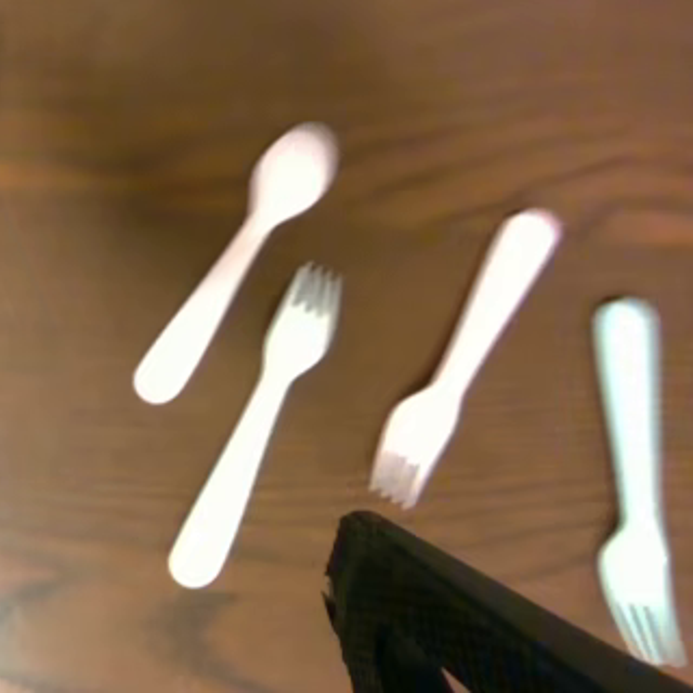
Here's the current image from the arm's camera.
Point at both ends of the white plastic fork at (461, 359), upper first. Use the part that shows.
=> (546, 211) and (383, 495)
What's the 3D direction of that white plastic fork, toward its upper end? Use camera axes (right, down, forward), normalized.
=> [0.46, -0.83, 0.32]
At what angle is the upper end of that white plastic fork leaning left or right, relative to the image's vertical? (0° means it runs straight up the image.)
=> 30 deg right.
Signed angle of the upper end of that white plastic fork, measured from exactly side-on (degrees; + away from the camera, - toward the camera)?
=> 22
